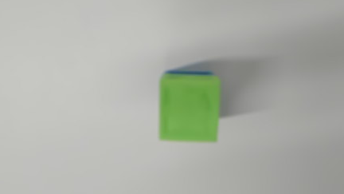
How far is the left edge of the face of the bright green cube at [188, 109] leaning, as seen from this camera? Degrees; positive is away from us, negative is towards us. 2
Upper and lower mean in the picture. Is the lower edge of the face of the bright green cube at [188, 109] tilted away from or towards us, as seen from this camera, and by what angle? 8 degrees away.
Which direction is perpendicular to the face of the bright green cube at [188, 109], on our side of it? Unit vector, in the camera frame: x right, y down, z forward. (-0.07, 0.11, -0.99)
